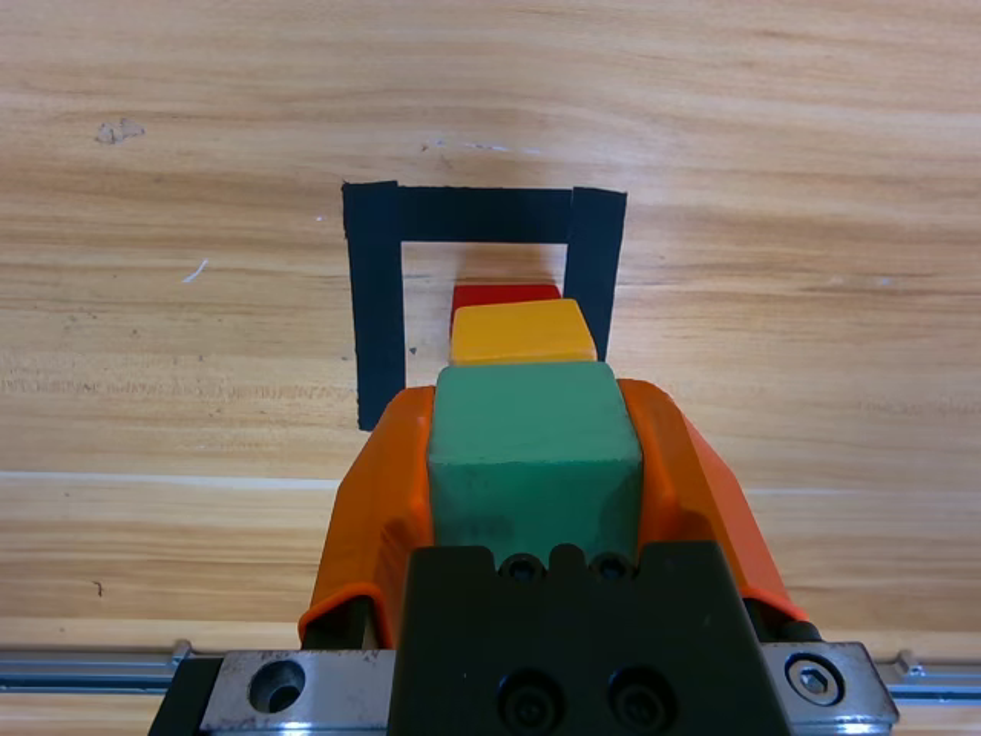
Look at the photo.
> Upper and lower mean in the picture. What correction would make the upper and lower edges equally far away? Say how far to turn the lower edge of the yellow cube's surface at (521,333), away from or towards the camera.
turn it away from the camera by 62°
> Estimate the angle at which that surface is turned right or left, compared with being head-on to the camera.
left by 4°
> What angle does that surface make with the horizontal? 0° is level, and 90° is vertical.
85°
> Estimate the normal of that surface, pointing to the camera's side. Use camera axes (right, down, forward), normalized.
[-0.06, -0.86, -0.51]
